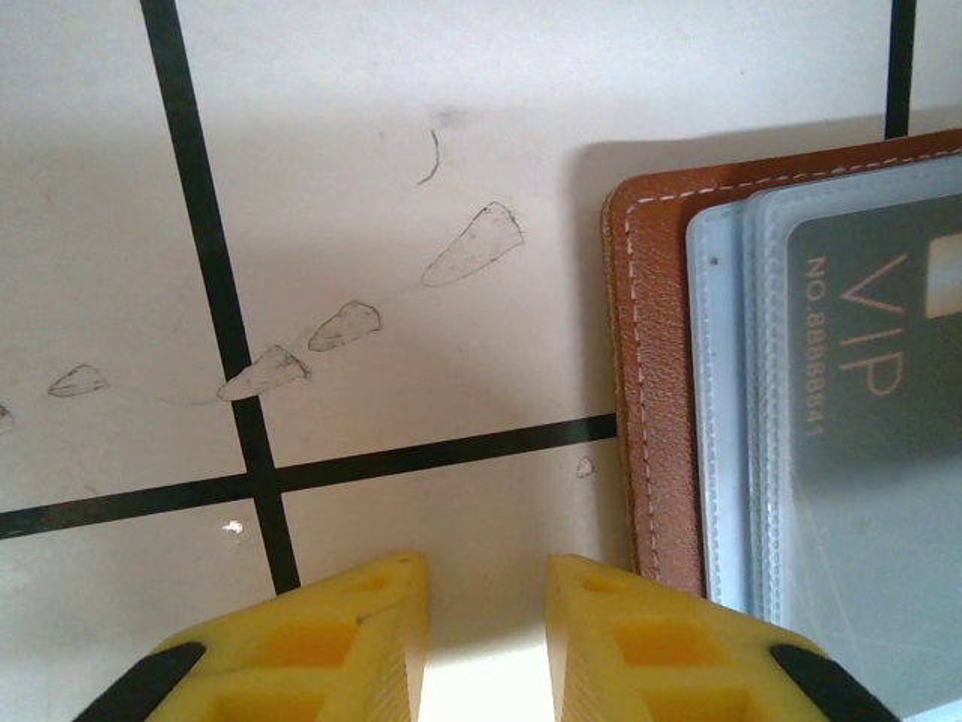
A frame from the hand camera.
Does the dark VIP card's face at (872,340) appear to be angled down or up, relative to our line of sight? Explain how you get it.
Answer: Normal (right, down, forward): (0.19, 0.21, -0.96)
Result: down
